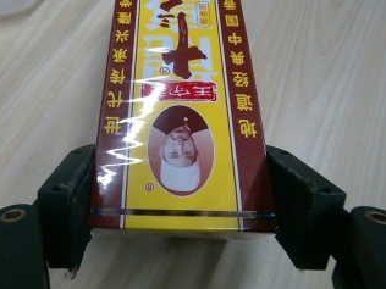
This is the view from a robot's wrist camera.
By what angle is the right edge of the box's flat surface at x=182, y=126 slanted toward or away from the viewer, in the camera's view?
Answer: away from the viewer by 6 deg
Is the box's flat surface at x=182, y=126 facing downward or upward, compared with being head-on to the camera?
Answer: upward
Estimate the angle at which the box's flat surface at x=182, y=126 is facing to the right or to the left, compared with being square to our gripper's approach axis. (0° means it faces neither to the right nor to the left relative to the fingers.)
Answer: 0 deg
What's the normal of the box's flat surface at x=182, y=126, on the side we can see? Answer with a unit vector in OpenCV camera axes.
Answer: [0.13, -0.38, -0.91]
